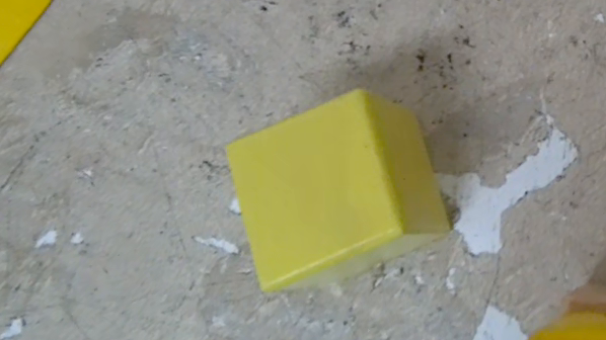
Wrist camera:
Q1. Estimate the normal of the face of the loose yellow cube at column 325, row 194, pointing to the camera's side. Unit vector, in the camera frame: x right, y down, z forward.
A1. [-0.48, -0.07, -0.87]

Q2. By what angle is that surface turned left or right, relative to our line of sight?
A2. left by 27°

